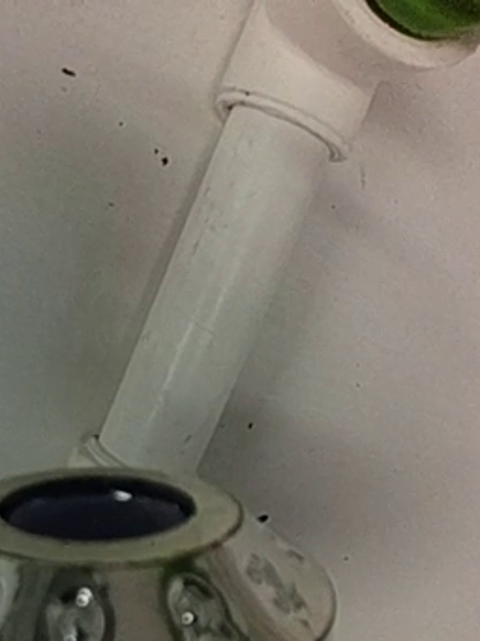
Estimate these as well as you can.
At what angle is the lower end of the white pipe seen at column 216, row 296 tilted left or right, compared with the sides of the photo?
22 deg left
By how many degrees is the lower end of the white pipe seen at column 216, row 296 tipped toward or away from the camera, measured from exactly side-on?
3 deg away
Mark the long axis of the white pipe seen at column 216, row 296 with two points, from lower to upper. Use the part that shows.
column 144, row 471 and column 286, row 120
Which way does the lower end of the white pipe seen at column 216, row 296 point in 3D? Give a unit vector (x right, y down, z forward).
x=-0.39, y=0.92, z=0.07
